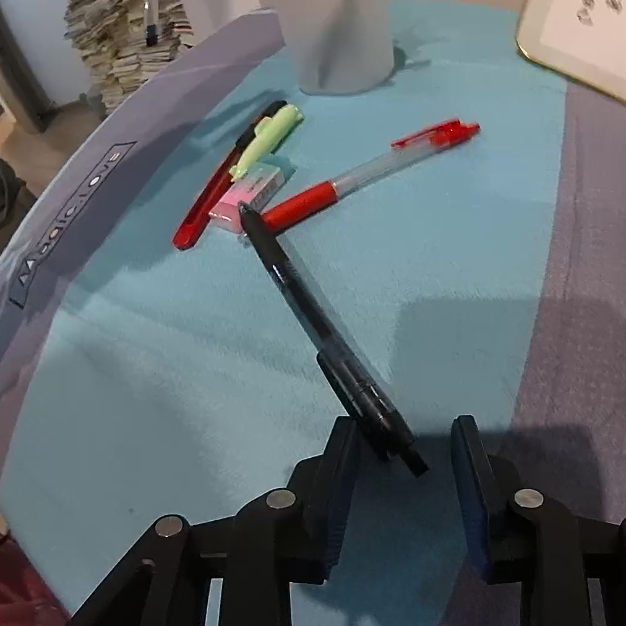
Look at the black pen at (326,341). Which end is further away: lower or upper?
upper

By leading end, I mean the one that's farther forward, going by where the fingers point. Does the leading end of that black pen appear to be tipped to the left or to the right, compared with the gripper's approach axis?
left

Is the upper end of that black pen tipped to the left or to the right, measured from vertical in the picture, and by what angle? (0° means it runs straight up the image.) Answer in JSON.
{"direction": "left", "degrees": 33}

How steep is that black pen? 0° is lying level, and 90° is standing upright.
2°

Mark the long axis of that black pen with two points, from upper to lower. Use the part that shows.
(241,202) and (419,476)

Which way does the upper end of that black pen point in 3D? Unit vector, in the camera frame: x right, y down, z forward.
(-0.45, -0.70, 0.55)

